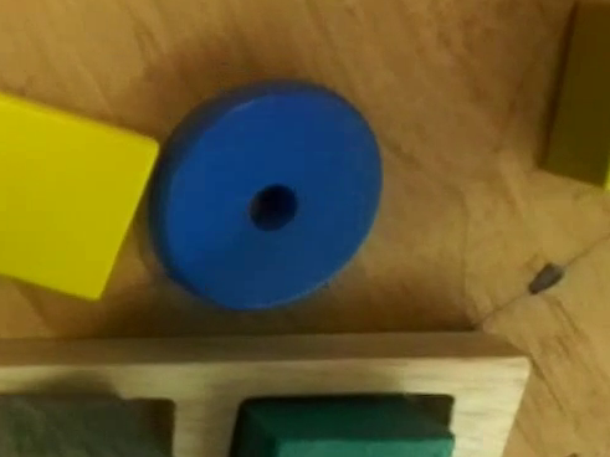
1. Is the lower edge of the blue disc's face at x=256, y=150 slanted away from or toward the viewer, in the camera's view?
Away.
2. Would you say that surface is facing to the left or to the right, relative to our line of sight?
Right.
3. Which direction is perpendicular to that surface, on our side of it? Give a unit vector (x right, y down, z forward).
[0.38, 0.26, -0.89]
